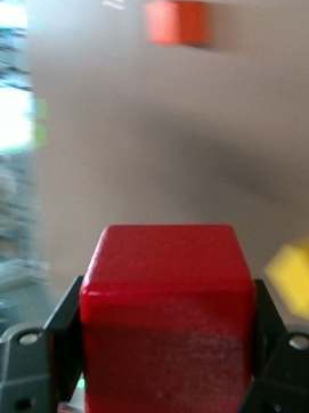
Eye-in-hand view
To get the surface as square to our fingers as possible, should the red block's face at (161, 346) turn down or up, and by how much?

Turn it up by 2 degrees

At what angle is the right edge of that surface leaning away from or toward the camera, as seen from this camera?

Toward the camera by 5 degrees

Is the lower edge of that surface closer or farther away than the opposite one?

Farther away

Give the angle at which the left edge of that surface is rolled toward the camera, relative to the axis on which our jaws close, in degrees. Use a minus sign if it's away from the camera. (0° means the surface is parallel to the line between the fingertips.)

0

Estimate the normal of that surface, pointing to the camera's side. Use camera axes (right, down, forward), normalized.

[-0.10, 0.29, -0.95]

